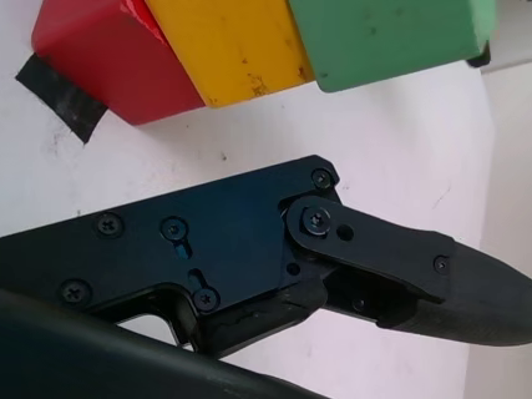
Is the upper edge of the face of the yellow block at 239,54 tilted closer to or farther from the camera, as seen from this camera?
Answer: Closer.
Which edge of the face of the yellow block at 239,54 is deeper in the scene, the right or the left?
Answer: Left.
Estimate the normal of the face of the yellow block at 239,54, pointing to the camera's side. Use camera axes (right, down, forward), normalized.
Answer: (-0.35, 0.64, -0.69)
